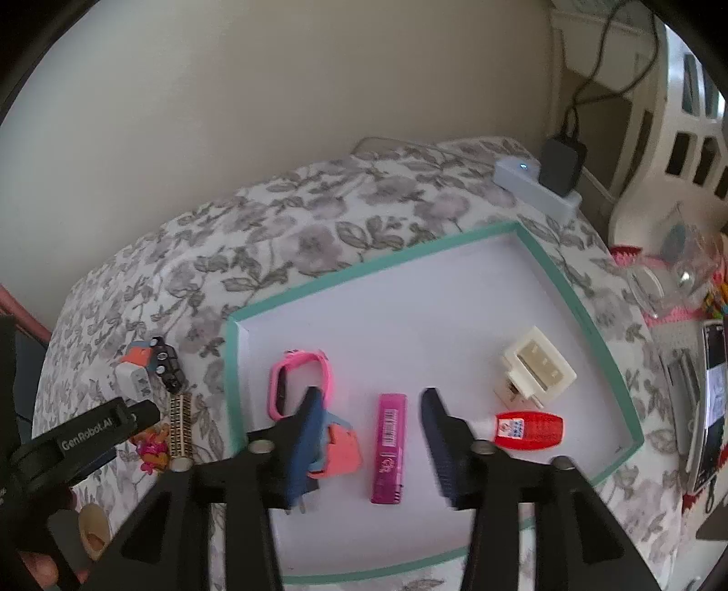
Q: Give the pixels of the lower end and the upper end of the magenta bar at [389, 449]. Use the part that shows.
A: [384, 504] and [392, 393]
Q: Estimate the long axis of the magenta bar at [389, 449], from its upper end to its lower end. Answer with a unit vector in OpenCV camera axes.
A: x=-0.09, y=0.84, z=-0.54
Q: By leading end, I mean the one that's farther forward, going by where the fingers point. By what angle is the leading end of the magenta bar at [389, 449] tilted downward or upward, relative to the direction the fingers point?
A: Up by 48°
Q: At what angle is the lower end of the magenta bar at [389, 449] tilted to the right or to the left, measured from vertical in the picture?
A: Left by 4°
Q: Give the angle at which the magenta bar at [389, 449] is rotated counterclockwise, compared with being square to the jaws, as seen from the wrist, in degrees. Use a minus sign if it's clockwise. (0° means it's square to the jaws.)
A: -6
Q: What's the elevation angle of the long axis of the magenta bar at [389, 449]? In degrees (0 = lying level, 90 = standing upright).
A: 1°
